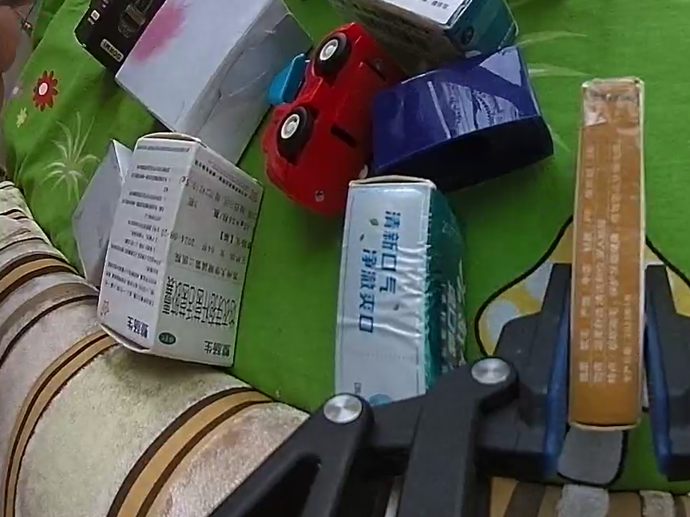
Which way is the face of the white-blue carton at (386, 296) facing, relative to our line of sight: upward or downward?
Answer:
Up
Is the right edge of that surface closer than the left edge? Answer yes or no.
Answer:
Yes
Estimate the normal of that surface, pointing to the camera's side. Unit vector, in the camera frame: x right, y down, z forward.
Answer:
x=-0.49, y=-0.23, z=-0.84
